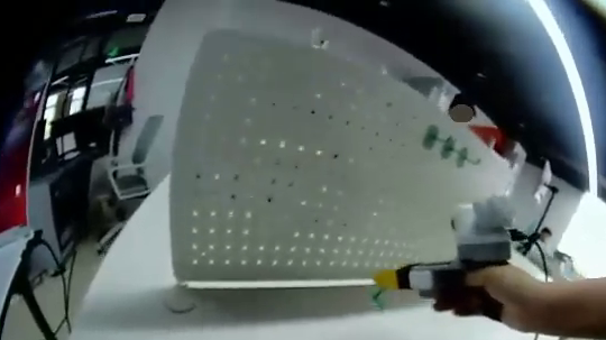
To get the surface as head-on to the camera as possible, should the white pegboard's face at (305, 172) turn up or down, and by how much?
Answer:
Turn it 15° up.
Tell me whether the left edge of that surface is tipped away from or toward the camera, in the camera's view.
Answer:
Toward.
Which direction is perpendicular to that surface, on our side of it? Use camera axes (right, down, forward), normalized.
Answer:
x=0.26, y=0.24, z=-0.93
